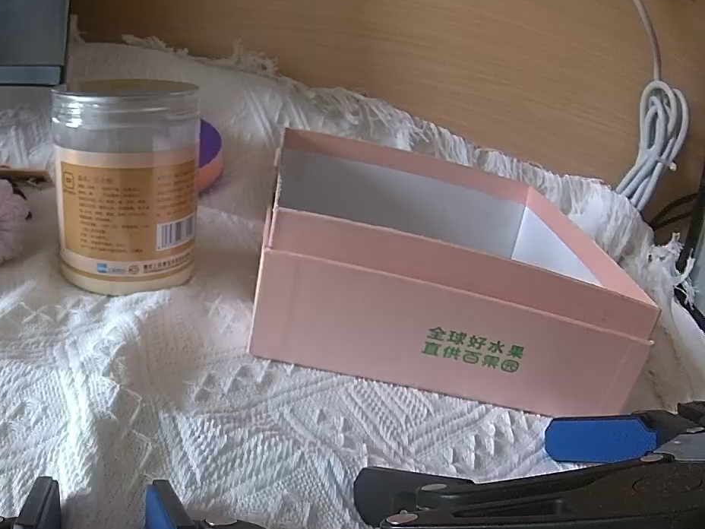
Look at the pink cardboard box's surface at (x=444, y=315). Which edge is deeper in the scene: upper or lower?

Lower.

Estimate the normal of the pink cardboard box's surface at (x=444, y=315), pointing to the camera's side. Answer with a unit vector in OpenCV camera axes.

[0.02, 0.40, -0.92]

